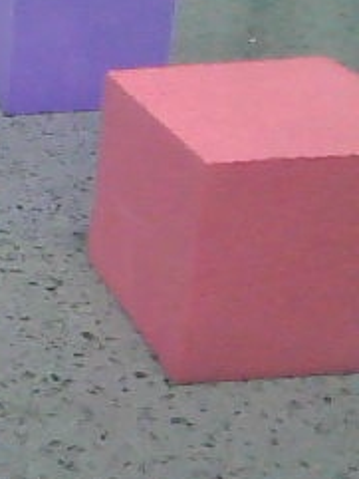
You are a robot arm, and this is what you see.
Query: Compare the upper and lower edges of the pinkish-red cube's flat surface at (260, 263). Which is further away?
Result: lower
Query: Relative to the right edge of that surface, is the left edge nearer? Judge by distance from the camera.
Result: yes
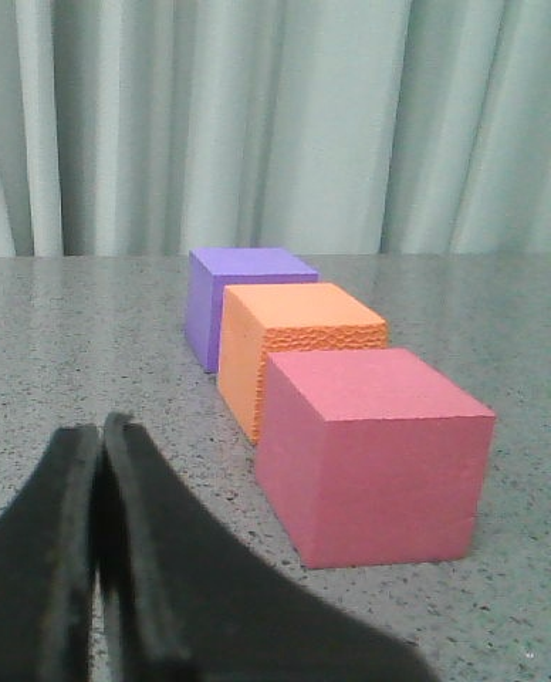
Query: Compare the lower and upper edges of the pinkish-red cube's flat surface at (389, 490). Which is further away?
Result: lower
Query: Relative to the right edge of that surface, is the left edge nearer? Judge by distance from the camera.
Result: yes
